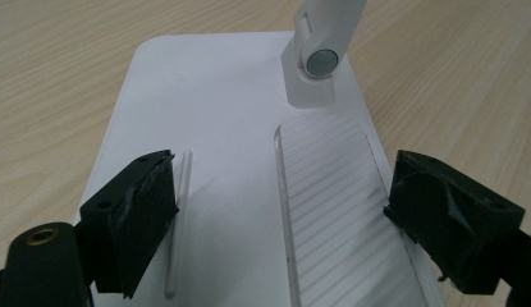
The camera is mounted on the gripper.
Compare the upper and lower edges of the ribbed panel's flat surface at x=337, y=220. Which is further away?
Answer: the upper edge
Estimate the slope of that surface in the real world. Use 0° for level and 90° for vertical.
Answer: 1°
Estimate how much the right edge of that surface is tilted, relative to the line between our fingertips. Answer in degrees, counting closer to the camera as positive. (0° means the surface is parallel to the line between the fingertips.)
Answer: -2
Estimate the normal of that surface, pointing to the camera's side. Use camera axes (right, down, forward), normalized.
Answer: [0.04, -0.60, -0.80]
